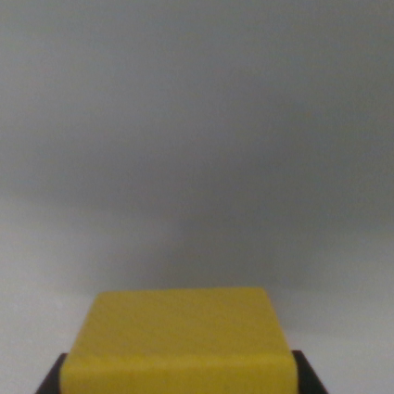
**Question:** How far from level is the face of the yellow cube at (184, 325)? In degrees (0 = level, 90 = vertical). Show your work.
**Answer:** Normal (right, down, forward): [-0.02, -0.97, -0.23]
Up: [0.04, 0.14, -0.99]
Result: 85°

